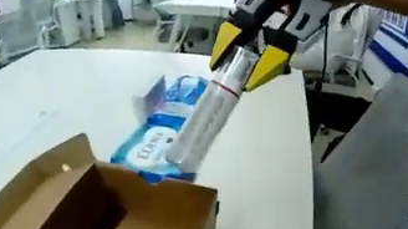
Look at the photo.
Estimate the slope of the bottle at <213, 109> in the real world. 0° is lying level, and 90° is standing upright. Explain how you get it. Ends: lower <178, 168>; upper <249, 49>
Axis, upper to lower (right, down, forward): [-0.51, 0.86, -0.02]
Up: [0.02, -0.85, -0.52]
Result: 47°.
